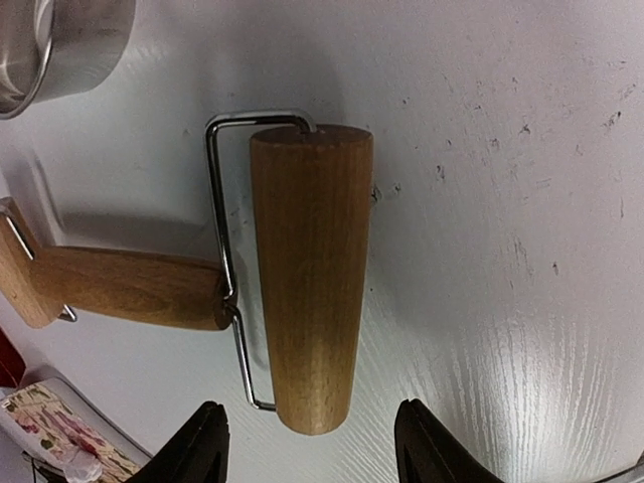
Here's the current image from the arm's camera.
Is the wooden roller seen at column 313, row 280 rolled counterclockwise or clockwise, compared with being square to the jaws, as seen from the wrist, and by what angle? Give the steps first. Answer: Ends: upper column 313, row 126; lower column 314, row 434
Axis, lower to upper (right, down, forward): x=0.01, y=-0.90, z=-0.43
Fingers: x=-0.02, y=-0.44, z=0.90
Result: 0°
